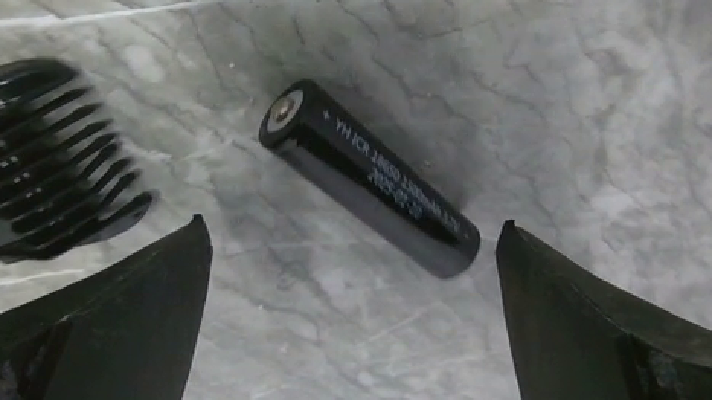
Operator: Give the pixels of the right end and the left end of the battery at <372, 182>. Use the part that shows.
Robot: <470, 264> and <275, 101>
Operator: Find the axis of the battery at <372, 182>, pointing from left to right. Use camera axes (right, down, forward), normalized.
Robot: [0.67, 0.53, 0.51]
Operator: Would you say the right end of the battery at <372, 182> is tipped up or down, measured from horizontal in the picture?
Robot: down
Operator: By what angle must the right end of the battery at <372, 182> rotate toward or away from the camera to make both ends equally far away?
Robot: turn it toward the camera by 33°
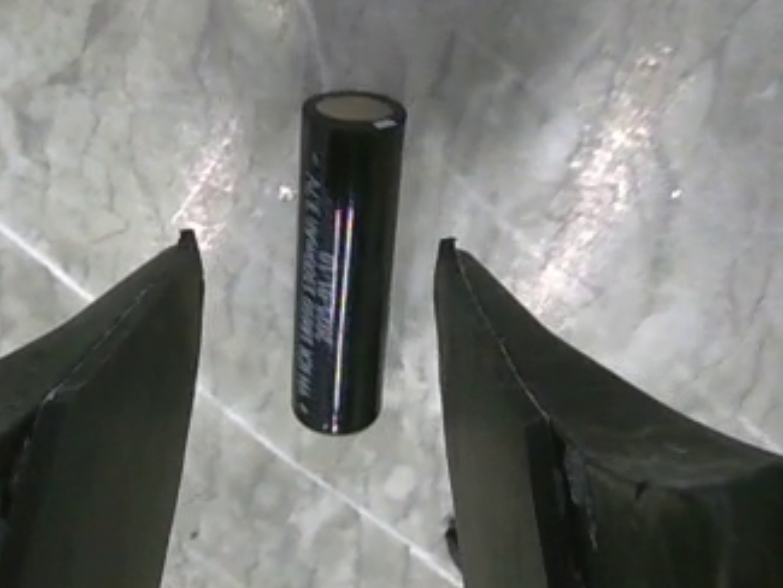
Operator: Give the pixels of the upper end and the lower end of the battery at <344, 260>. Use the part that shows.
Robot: <352, 91> and <336, 435>
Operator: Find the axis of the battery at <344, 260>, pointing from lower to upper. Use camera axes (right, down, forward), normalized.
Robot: [0.06, -0.85, -0.52]
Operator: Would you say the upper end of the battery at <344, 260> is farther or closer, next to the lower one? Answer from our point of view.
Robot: closer
